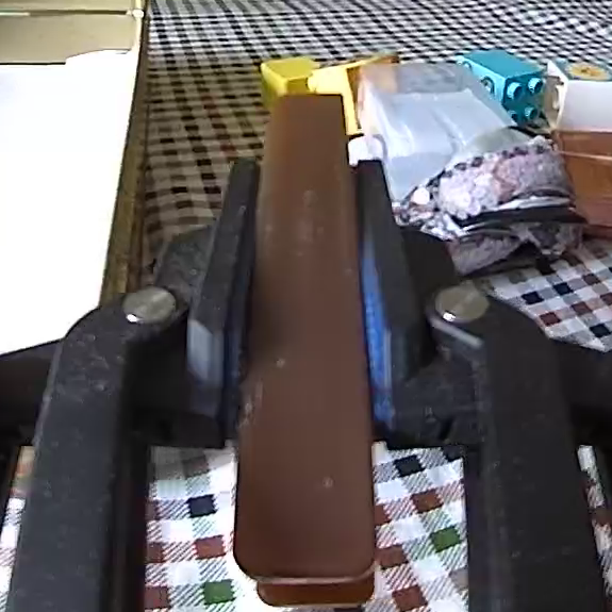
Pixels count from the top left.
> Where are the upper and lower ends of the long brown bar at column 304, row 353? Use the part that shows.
column 302, row 95 and column 305, row 605
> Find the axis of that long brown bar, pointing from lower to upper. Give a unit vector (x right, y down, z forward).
(-0.01, -0.79, 0.62)
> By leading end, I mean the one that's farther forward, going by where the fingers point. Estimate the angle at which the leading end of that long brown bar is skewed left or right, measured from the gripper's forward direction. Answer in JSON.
{"direction": "none", "degrees": 0}
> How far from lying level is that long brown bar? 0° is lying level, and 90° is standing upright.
10°
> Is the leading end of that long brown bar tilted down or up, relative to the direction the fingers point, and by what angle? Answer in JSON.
{"direction": "up", "degrees": 11}
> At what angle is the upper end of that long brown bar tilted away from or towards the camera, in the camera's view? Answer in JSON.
{"direction": "away", "degrees": 41}
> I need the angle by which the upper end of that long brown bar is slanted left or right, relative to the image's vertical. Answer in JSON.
{"direction": "none", "degrees": 0}
